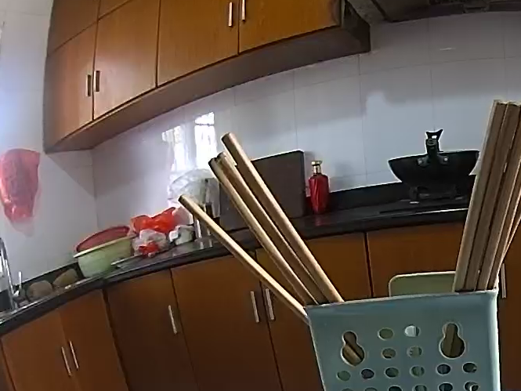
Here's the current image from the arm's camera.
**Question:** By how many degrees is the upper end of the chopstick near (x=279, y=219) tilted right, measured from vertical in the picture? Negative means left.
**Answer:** -33

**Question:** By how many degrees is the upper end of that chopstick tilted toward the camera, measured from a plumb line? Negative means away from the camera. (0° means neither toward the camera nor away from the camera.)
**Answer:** 8

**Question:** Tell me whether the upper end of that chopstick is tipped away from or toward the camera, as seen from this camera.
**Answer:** Toward

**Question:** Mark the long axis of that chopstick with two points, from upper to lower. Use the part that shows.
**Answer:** (x=225, y=134) and (x=337, y=304)

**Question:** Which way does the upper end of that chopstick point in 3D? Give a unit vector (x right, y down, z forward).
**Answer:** [-0.56, -0.82, -0.09]

